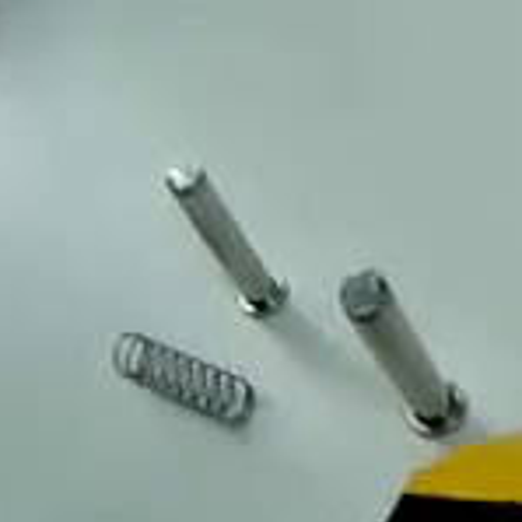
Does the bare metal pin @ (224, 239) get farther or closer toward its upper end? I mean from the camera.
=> closer
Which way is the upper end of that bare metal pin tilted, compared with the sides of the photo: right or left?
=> left
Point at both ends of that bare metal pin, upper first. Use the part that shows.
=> (179, 166) and (273, 310)
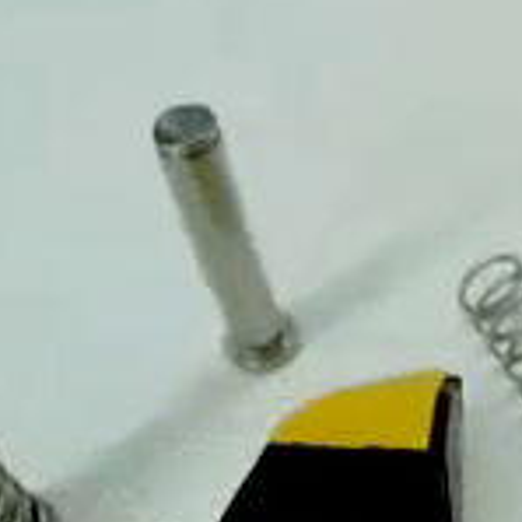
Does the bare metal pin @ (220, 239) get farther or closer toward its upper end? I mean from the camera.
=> closer
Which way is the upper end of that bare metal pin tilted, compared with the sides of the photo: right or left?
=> left
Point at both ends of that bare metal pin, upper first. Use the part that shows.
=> (175, 106) and (274, 368)
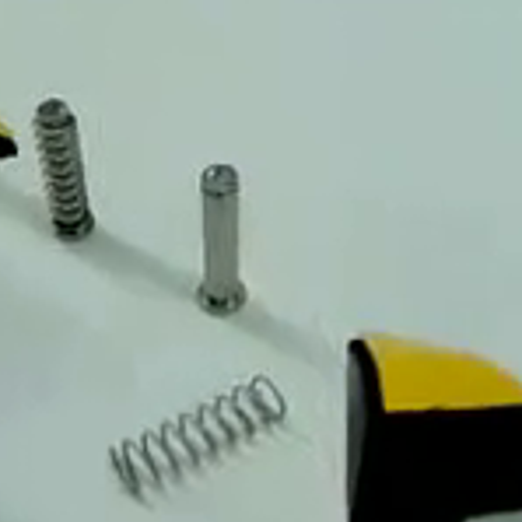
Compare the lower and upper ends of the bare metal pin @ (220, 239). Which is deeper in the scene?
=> lower
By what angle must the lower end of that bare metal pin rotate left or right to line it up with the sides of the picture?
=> turn it left by 2 degrees
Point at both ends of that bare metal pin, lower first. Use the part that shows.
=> (222, 313) and (218, 165)
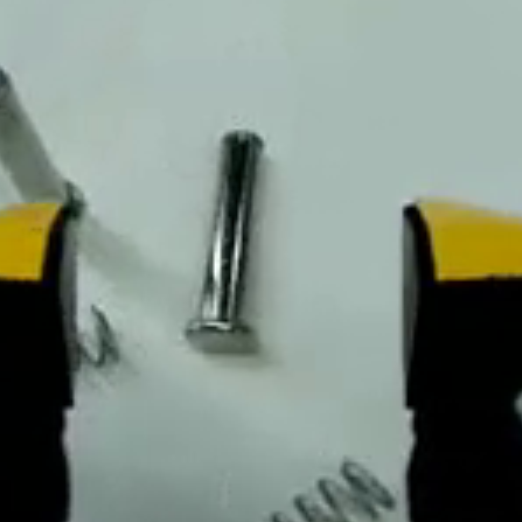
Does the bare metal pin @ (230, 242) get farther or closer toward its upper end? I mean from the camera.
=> farther
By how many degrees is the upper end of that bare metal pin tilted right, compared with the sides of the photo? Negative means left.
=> 7
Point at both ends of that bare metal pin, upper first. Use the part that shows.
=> (244, 131) and (216, 353)
